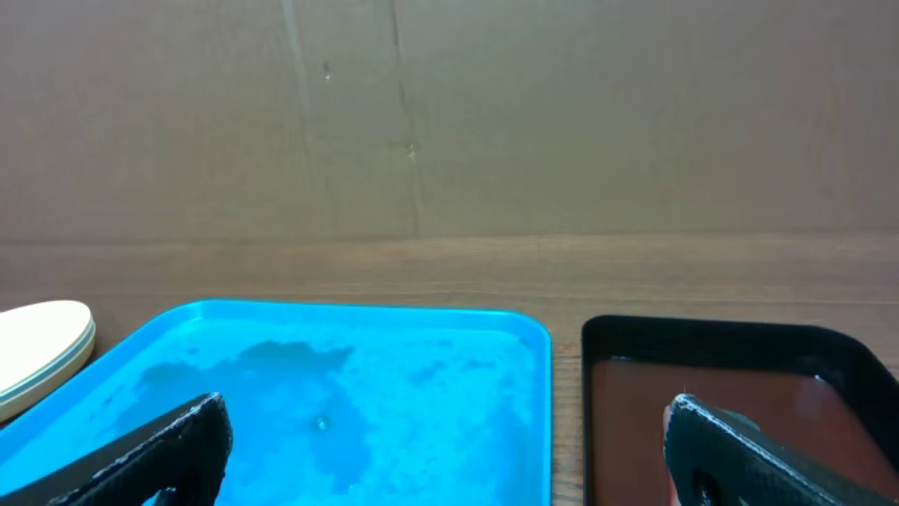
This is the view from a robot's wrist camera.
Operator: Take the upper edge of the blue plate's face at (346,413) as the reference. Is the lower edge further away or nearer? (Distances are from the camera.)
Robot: Nearer
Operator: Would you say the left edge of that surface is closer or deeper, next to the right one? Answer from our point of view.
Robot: Deeper
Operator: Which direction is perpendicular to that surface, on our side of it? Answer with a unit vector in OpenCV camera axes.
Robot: [-0.09, -0.90, -0.43]
